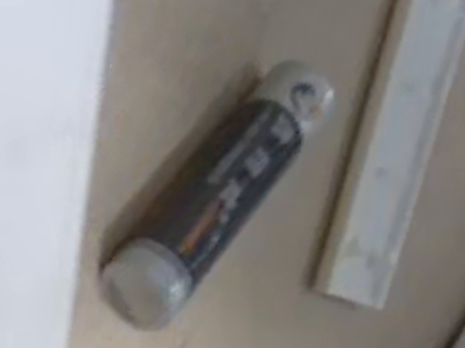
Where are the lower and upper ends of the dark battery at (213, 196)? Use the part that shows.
(119, 313) and (314, 70)
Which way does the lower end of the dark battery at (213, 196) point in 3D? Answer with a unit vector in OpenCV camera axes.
[-0.45, 0.55, -0.70]
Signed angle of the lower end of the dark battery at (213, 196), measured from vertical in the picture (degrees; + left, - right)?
39
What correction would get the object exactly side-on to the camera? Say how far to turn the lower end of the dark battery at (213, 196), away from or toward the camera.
Turn it away from the camera by 44°.
